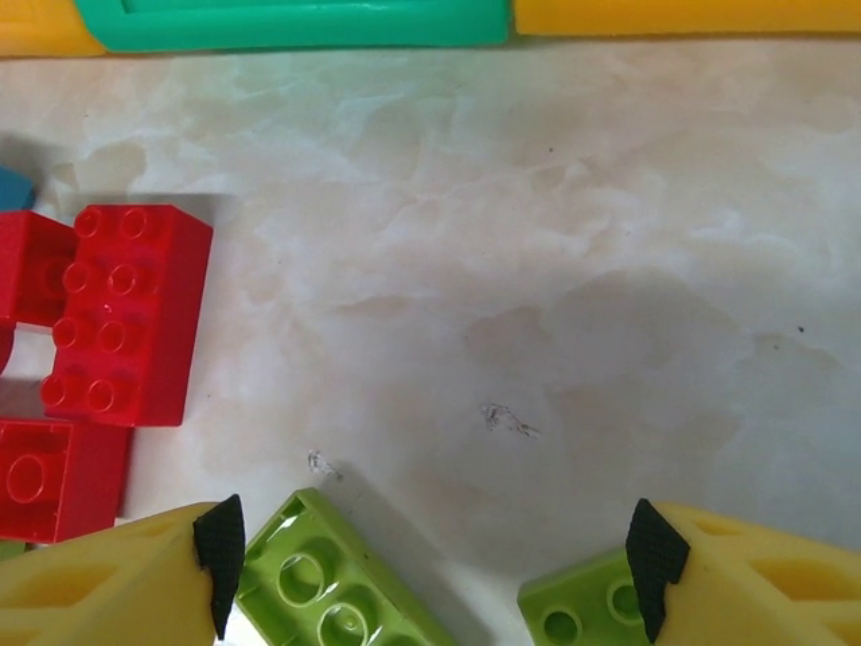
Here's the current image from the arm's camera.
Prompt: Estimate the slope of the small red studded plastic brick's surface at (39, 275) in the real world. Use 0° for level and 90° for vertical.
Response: 88°.

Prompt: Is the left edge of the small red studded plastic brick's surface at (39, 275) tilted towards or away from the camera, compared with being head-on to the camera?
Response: Towards.

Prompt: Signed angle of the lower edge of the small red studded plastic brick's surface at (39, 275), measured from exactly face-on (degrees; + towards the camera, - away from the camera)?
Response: 4

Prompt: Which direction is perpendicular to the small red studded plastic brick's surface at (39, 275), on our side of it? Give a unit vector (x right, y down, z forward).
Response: (0.96, -0.01, -0.27)

